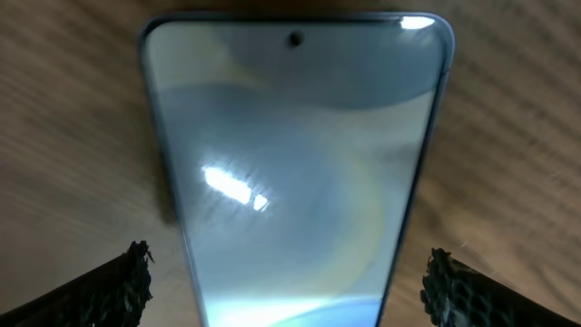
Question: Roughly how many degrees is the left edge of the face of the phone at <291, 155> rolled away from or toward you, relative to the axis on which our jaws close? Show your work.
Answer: Normal (right, down, forward): (0.03, 0.46, -0.89)
Line between the fingertips: (1.00, 0.01, 0.00)
Result: 2° toward me

